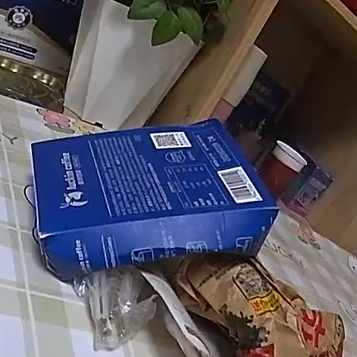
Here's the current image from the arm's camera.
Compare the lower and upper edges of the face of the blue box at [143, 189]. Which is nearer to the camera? lower
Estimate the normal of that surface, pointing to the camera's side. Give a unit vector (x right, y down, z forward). x=0.04, y=-0.82, z=-0.57
